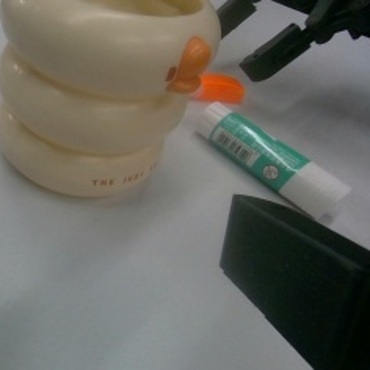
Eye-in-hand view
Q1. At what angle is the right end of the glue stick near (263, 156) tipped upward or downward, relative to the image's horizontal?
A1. 34° downward.

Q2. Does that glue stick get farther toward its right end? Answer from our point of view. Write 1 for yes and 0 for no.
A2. 0

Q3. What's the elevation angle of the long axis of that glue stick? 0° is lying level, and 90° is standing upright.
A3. 1°.

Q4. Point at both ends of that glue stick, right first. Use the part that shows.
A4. (336, 205) and (201, 114)

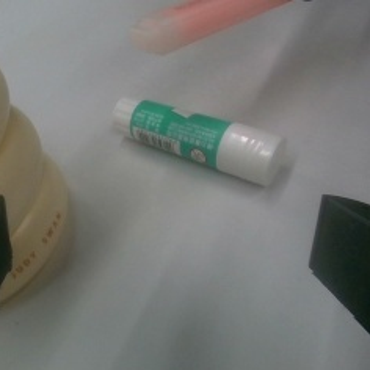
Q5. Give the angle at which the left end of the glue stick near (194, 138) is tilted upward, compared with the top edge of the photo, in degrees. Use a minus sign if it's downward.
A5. 17

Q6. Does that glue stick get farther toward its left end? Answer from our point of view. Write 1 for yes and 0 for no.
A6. 1

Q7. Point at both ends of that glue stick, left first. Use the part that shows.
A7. (112, 113) and (282, 165)

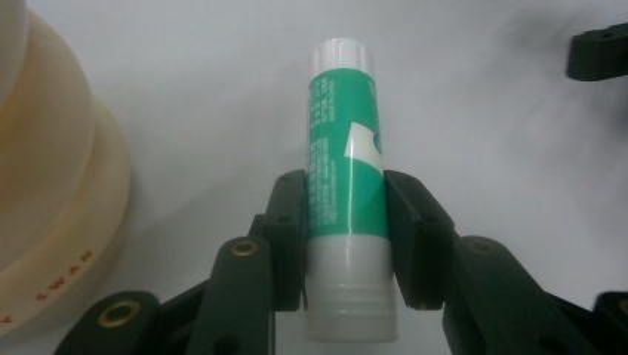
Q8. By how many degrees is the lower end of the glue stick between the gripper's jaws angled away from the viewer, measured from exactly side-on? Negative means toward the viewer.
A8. -29

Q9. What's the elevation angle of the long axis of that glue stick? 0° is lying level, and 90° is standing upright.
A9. 0°.

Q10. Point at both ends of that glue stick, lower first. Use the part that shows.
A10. (351, 341) and (343, 38)

